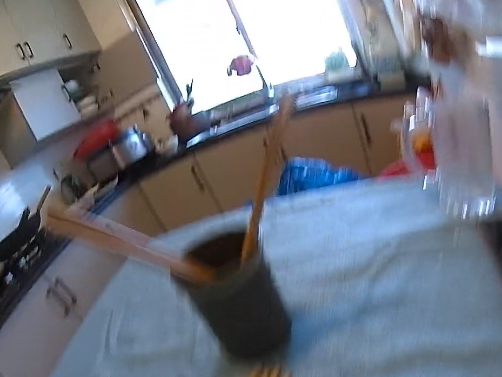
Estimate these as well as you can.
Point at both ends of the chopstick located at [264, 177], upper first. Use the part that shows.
[286, 94] and [246, 262]
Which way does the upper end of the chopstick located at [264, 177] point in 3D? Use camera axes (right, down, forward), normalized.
[0.19, -0.97, -0.11]
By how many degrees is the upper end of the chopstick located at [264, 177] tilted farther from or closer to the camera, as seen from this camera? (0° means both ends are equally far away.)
4° closer
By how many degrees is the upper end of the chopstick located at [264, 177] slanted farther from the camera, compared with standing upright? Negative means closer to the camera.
10
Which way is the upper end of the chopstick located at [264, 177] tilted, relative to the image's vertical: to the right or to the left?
right
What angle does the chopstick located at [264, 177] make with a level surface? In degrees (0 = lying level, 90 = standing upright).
56°
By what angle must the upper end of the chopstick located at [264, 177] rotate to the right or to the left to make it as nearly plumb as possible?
turn it 33° left
